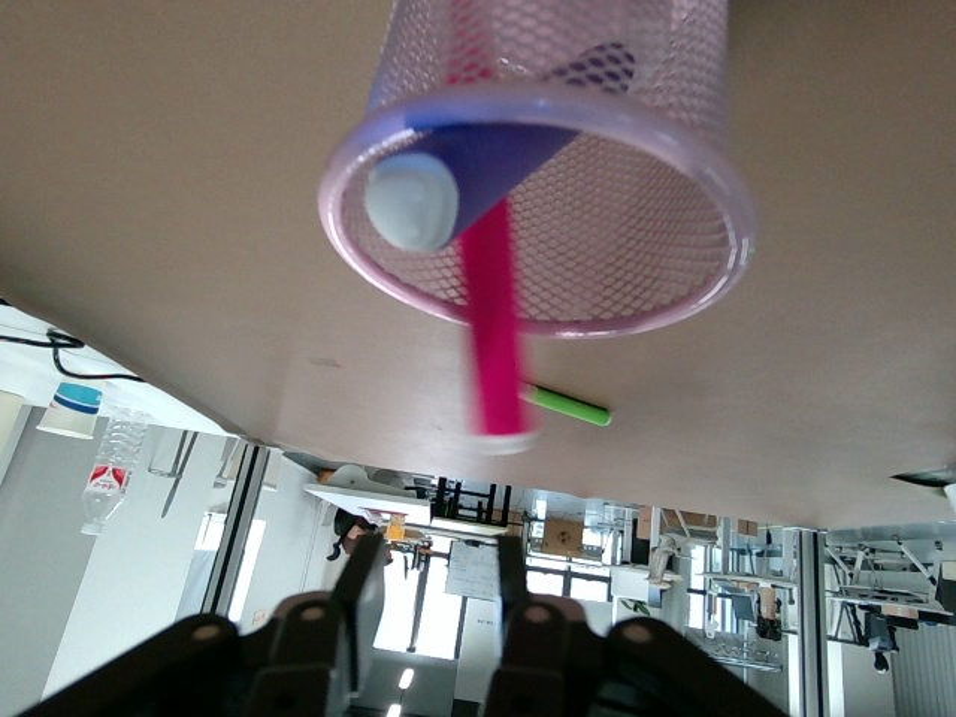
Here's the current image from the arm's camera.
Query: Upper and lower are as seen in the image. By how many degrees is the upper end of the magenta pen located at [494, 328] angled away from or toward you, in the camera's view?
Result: 1 deg toward
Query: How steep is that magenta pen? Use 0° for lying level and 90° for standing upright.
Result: 63 deg
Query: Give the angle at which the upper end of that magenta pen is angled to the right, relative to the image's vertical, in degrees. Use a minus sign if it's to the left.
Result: -5
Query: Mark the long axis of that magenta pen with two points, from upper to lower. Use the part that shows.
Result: [482, 202] and [505, 452]
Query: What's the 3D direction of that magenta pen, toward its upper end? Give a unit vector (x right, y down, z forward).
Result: (-0.09, -0.99, -0.06)
